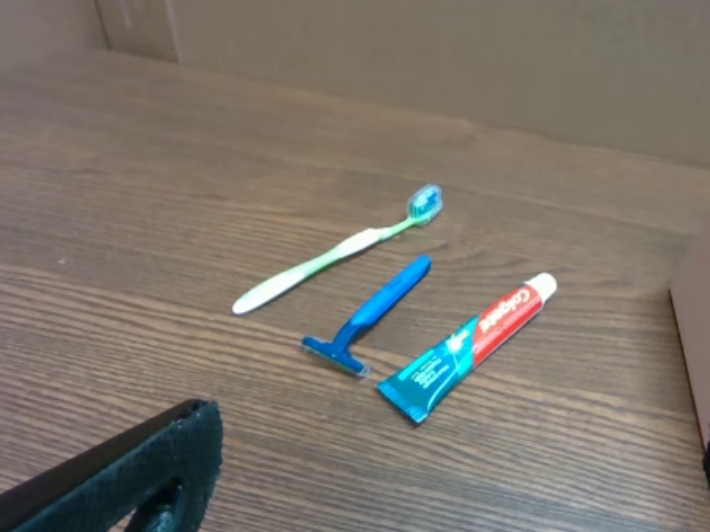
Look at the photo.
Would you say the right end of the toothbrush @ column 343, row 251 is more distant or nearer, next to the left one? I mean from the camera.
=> More distant
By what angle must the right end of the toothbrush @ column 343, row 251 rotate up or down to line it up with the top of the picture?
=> Turn it down by 26 deg
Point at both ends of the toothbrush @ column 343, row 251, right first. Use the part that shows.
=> column 446, row 200 and column 230, row 307
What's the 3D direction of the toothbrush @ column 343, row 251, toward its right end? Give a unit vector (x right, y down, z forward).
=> [0.77, -0.41, 0.50]
